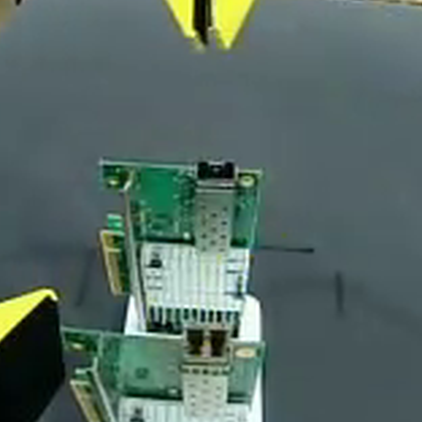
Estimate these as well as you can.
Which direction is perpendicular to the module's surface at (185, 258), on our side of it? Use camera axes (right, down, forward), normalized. x=-0.04, y=0.72, z=-0.69
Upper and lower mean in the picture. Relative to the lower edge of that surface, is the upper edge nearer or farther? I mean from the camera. nearer
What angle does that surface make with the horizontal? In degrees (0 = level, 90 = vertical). 87 deg
